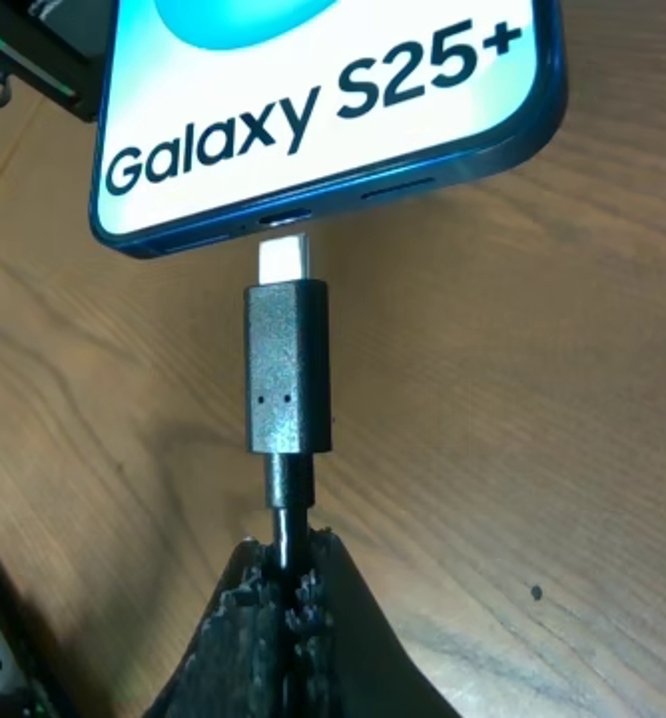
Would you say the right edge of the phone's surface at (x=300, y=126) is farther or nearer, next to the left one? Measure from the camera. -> Nearer
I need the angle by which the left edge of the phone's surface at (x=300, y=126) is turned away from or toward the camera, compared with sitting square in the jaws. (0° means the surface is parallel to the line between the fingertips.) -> 31 degrees away
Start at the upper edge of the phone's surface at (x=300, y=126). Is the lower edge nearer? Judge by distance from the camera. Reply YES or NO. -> YES
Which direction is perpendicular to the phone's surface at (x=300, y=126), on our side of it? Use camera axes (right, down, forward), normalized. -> (-0.43, -0.18, -0.88)
